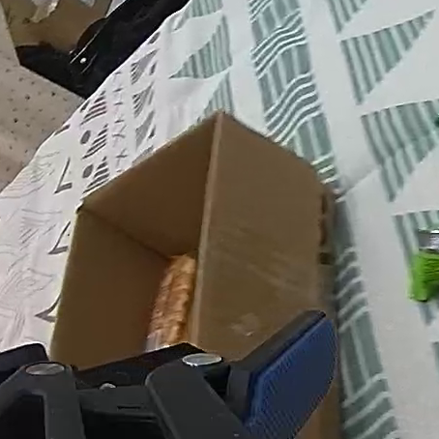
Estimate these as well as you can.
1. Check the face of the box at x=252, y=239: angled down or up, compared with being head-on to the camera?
Up.
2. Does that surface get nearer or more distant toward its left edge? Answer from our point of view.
Nearer.
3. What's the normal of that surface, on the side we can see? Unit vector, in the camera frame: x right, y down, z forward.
[0.60, -0.39, -0.70]
